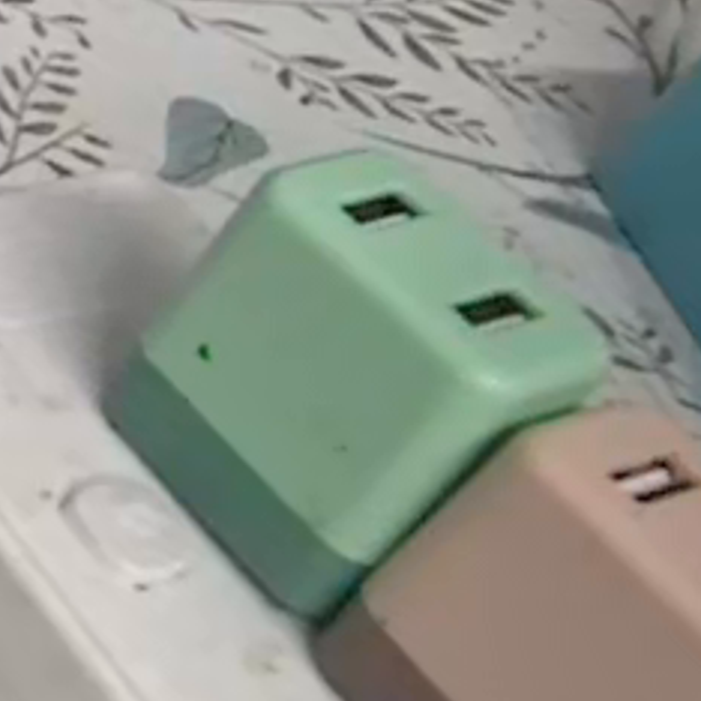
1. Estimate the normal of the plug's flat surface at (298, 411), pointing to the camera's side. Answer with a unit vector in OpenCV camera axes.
x=-0.54, y=0.23, z=-0.81
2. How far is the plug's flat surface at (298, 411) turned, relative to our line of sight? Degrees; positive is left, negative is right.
35
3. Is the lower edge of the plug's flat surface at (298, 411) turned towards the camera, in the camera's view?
nope
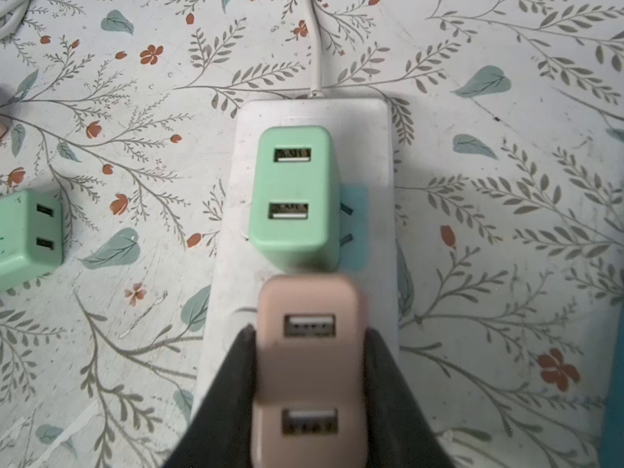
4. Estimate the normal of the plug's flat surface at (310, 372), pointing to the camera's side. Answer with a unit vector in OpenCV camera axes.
x=0.02, y=-0.12, z=-0.99
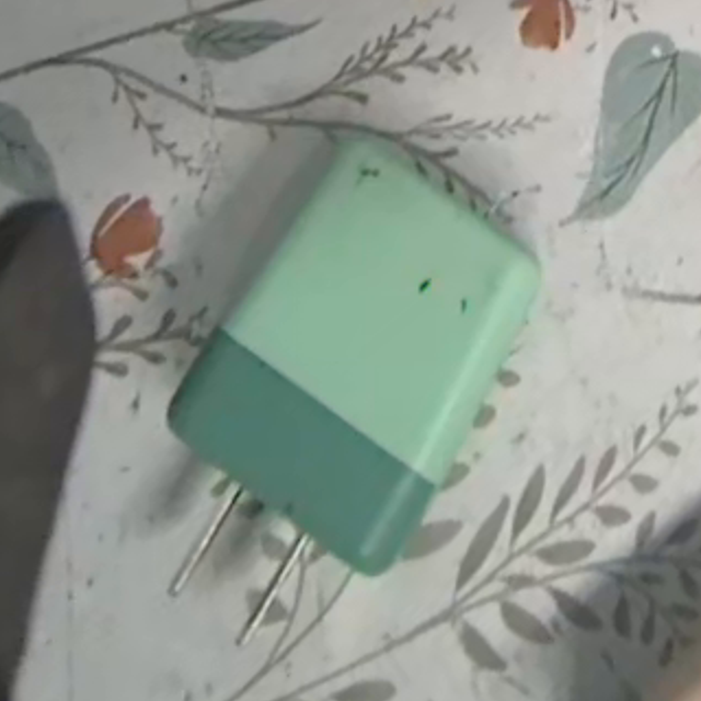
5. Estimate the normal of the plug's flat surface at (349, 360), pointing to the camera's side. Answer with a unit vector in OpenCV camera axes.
x=-0.12, y=-0.03, z=-0.99
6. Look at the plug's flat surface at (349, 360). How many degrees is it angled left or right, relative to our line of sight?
7 degrees left
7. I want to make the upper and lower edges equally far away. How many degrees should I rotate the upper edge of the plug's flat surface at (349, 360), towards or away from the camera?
turn it 2 degrees towards the camera
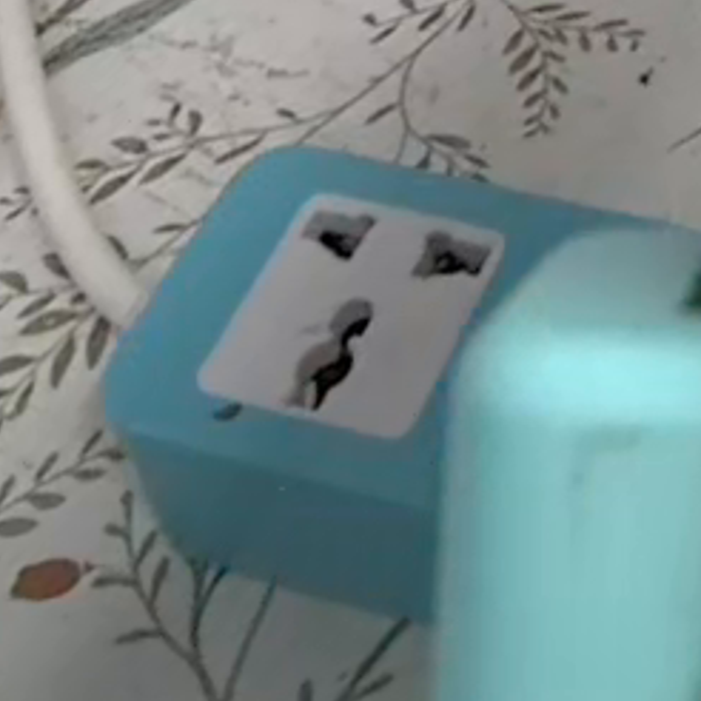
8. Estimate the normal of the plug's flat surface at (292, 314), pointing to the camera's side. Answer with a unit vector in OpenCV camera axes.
x=-0.27, y=-0.59, z=-0.76
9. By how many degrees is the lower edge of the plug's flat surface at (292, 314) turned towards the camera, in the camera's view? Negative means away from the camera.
39
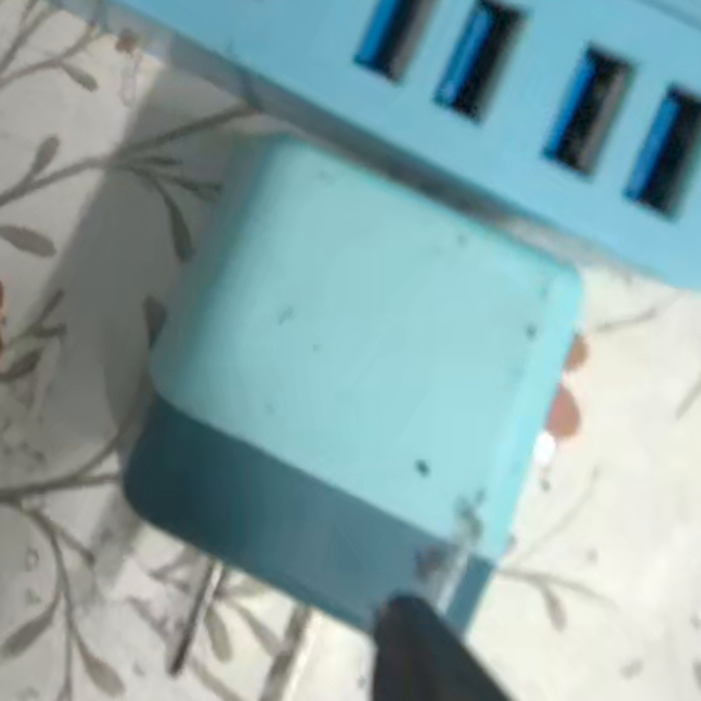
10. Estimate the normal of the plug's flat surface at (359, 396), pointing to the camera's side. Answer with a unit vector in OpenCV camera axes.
x=0.23, y=0.13, z=-0.96
